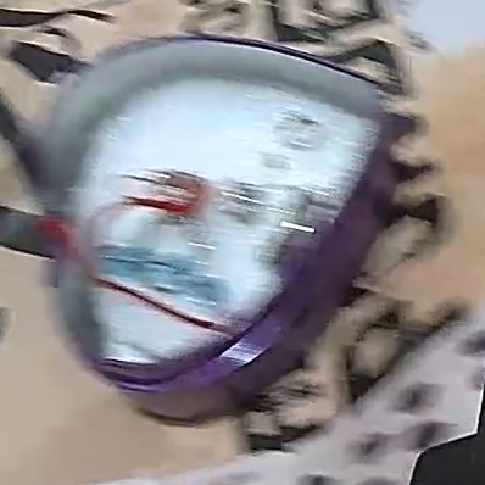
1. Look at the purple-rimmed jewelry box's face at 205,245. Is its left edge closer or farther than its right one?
farther
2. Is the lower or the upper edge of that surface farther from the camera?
the upper edge
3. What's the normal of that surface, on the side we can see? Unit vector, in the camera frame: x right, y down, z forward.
x=-0.29, y=-0.52, z=-0.81
